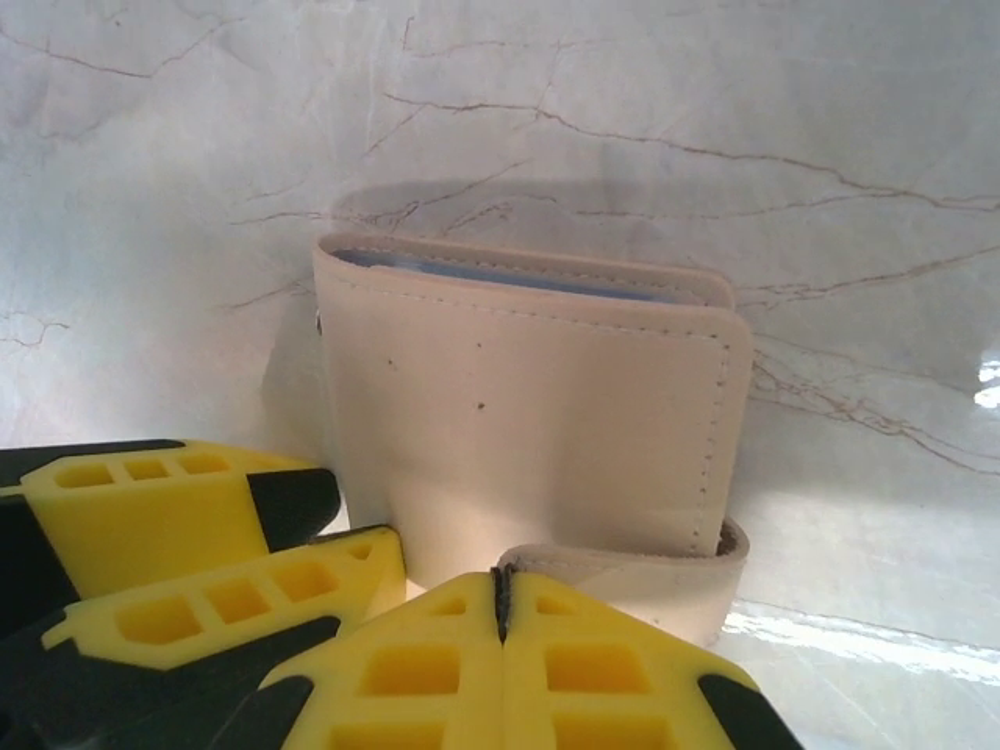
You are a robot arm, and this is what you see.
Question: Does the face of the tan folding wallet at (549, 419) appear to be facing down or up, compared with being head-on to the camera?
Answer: down

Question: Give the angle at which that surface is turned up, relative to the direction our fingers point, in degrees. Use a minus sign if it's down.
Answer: 1

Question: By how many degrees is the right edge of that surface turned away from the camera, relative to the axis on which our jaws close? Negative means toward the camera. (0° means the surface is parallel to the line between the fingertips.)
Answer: -29

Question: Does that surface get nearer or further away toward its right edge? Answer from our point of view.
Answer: nearer

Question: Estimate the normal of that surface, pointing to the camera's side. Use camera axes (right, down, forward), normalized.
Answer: [-0.47, 0.38, -0.79]

